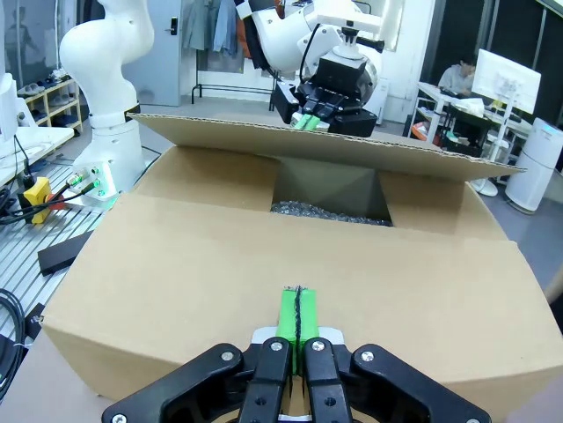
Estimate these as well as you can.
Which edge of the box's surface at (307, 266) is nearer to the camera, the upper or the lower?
Lower.
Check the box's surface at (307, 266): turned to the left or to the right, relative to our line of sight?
Right.
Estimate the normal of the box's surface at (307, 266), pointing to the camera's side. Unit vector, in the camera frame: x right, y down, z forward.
x=0.09, y=-0.82, z=-0.56
